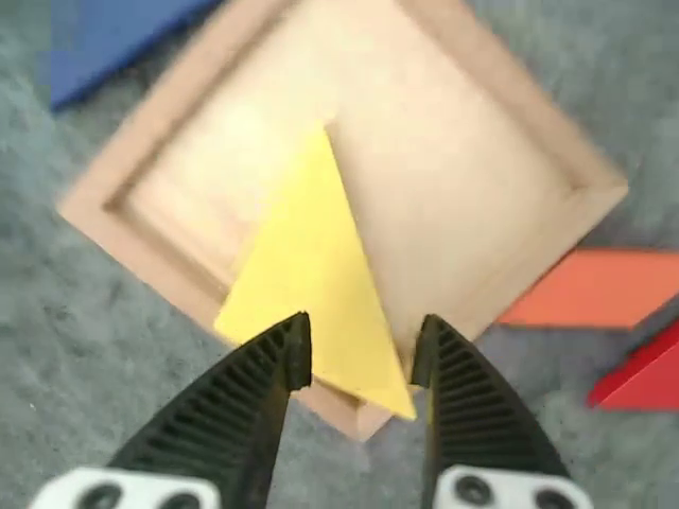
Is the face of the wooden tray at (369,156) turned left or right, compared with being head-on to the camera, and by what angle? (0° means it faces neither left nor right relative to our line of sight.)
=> 5° right.
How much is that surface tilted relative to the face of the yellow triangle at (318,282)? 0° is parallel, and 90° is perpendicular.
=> 4°.
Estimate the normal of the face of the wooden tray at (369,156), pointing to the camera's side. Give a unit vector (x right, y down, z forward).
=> (0.02, 0.23, -0.97)
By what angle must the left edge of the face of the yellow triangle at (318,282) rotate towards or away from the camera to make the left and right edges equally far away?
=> 0°.
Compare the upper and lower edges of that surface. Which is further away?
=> Lower.
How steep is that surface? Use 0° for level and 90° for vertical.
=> 5°.
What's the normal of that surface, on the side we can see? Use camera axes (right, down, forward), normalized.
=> (0.04, 0.16, -0.99)
